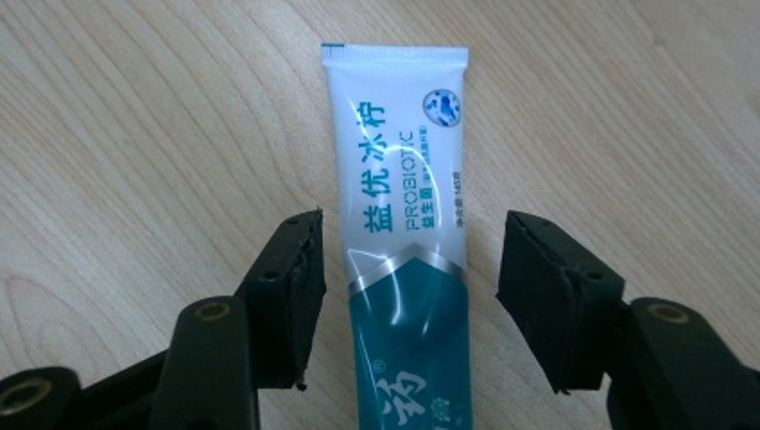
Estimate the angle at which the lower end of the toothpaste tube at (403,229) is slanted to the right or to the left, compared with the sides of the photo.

3 degrees right

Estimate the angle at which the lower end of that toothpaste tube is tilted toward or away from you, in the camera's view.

8 degrees toward

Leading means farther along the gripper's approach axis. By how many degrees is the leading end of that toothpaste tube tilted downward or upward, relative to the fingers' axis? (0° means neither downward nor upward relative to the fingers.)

63 degrees up

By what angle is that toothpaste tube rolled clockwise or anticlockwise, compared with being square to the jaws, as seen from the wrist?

3 degrees anticlockwise

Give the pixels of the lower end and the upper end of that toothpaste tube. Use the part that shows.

(413,428) and (392,38)

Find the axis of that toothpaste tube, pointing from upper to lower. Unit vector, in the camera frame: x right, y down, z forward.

(0.04, 0.99, -0.15)

